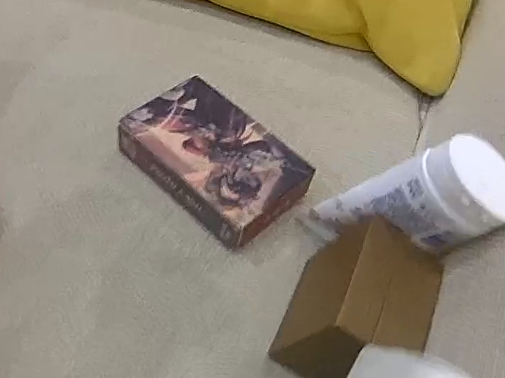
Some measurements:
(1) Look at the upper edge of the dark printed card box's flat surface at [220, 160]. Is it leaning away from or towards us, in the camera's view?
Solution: away from us
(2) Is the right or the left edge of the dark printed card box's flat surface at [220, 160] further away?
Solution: the right edge
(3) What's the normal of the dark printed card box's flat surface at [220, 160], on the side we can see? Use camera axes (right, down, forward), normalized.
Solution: (0.18, -0.58, -0.79)
